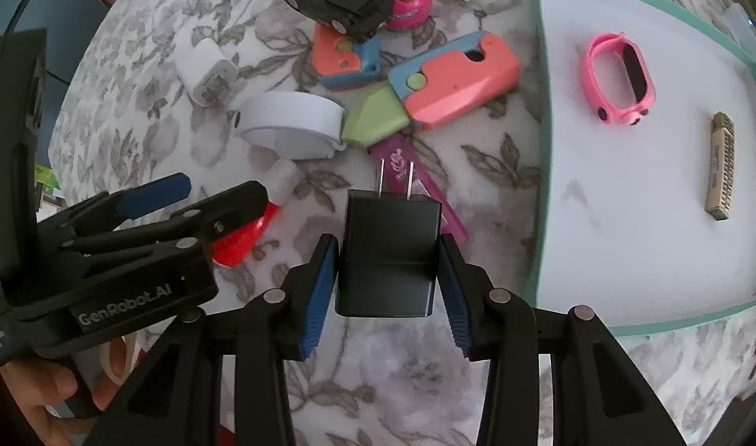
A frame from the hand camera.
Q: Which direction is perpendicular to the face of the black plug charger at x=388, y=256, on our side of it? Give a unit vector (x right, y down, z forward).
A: x=0.13, y=0.09, z=-0.99
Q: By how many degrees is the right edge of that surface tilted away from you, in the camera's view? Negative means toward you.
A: 10
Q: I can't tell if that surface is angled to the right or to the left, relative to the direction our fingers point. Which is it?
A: Right.
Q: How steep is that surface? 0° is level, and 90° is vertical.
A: 22 degrees.
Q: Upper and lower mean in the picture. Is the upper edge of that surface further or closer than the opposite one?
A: Closer.
